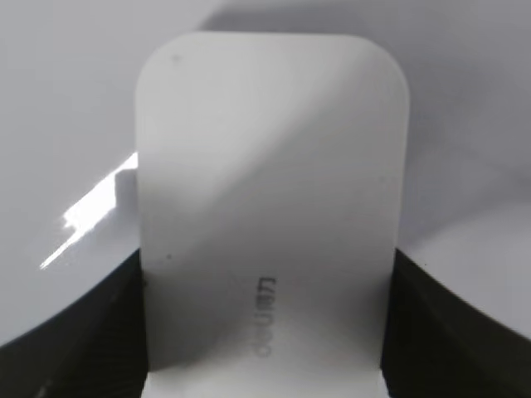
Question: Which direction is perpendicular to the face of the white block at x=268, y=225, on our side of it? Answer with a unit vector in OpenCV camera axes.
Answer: x=-0.01, y=0.22, z=-0.97

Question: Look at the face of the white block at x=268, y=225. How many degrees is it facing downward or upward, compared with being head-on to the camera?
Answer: Down by 17 degrees

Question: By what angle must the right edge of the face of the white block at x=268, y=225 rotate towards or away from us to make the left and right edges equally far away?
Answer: 0 degrees

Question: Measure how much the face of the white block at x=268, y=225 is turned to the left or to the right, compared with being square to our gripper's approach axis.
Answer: Left by 2 degrees

